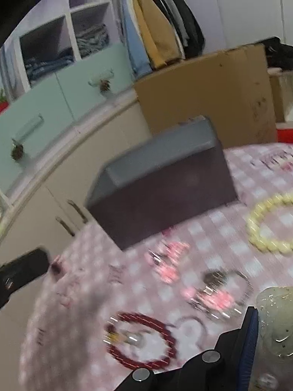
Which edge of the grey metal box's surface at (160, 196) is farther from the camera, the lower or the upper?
lower
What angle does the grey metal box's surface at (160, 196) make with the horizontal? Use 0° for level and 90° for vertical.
89°
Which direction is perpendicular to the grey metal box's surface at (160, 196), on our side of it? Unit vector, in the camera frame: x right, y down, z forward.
x=-0.06, y=0.53, z=-0.84
